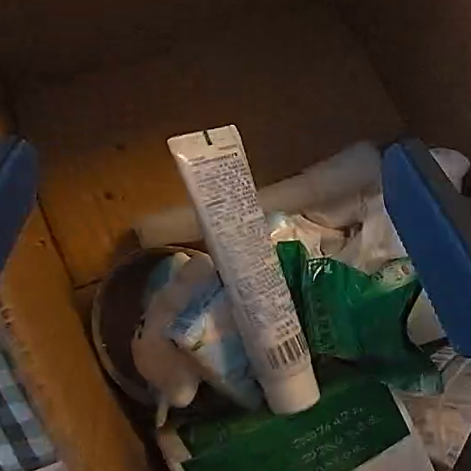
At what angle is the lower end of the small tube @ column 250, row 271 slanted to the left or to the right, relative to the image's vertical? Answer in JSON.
{"direction": "right", "degrees": 20}

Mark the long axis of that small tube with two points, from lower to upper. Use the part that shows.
column 302, row 410 and column 200, row 128

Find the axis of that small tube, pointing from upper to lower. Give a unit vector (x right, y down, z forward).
x=0.33, y=0.94, z=0.01

